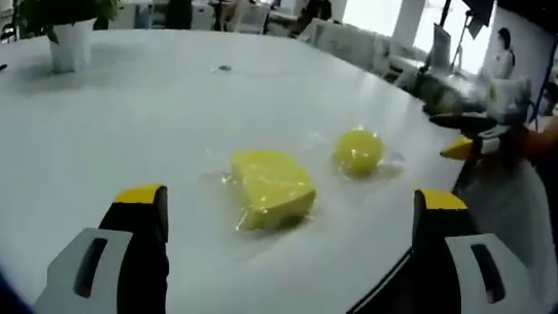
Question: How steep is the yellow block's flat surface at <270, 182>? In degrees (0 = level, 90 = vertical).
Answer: 1°

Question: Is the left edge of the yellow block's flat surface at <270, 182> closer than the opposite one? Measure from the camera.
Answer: Yes

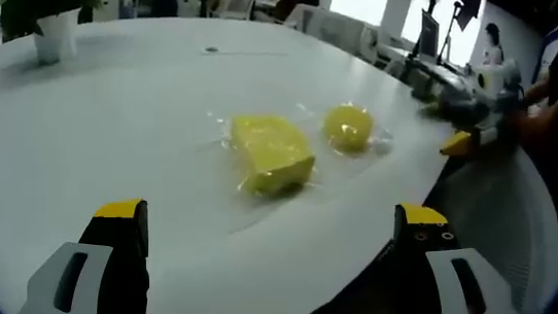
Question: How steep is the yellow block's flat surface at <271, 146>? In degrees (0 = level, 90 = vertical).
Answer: 2°

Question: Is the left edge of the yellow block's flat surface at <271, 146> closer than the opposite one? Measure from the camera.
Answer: Yes

